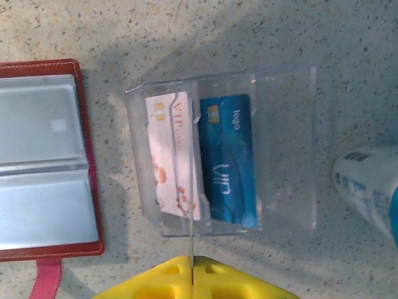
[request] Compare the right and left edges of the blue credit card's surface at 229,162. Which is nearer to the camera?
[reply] Right.
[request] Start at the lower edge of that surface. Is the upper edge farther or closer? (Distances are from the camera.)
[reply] Closer.
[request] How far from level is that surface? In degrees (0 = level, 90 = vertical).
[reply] 30°.
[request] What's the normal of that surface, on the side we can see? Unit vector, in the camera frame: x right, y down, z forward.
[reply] x=-0.44, y=0.17, z=-0.88
